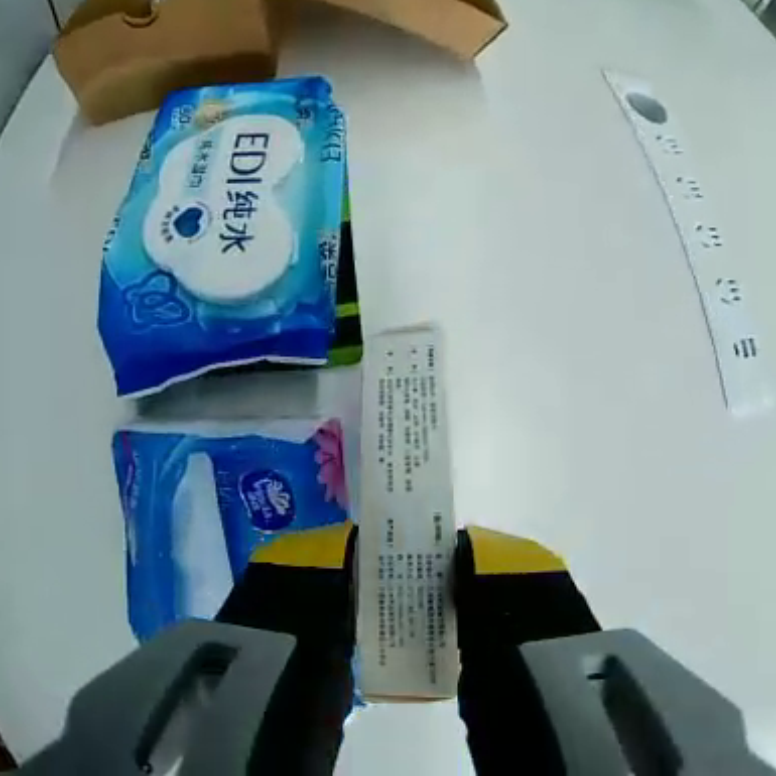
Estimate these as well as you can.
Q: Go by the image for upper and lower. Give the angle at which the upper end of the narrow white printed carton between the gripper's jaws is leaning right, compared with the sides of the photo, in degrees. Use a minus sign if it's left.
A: -1
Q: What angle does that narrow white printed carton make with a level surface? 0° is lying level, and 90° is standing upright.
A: 18°
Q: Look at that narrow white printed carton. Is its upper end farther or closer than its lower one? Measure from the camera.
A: farther
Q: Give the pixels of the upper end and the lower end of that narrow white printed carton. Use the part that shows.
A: x=404, y=325 and x=409, y=703
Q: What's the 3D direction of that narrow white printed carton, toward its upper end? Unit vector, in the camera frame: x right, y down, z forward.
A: [0.01, -0.88, 0.47]
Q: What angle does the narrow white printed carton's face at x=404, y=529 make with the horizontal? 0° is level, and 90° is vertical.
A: 21°
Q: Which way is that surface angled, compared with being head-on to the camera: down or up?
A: up
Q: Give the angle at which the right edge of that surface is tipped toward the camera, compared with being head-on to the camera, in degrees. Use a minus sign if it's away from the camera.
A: 6
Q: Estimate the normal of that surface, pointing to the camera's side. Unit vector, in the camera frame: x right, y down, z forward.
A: [-0.14, -0.46, -0.88]
